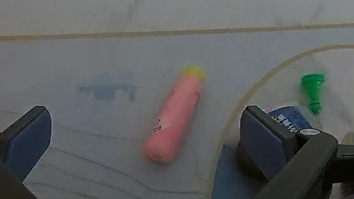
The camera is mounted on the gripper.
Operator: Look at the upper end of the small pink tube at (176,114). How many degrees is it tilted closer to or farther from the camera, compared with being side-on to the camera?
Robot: 26° farther.
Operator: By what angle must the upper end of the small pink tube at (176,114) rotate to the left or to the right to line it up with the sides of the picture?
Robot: Turn it 24° left.
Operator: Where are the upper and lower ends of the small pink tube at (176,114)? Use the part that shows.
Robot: (196,66) and (155,162)
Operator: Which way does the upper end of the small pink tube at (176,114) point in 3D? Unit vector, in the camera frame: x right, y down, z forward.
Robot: (0.35, -0.81, 0.46)
